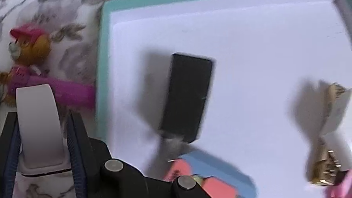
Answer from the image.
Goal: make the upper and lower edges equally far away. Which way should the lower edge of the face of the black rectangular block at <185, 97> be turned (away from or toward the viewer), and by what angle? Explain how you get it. Normal (right, down, forward): [0.02, -0.20, -0.98]
Result: Turn it 12 deg away from the viewer
